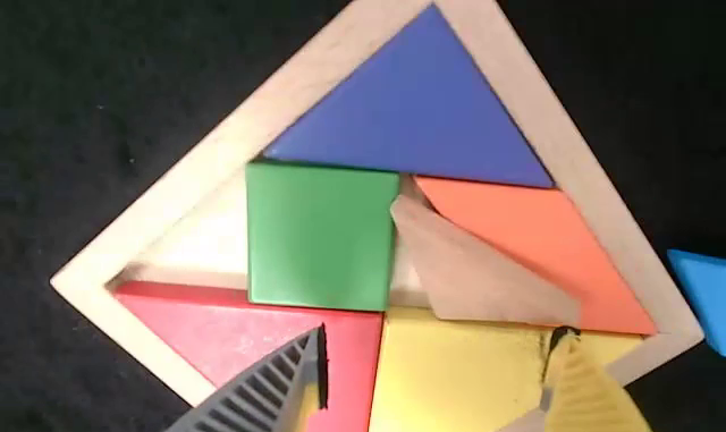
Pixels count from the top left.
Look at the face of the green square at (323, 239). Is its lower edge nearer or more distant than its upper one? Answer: more distant
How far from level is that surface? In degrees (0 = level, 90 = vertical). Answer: 1°
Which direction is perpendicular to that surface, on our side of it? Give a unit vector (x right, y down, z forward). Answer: [0.02, 0.31, -0.95]
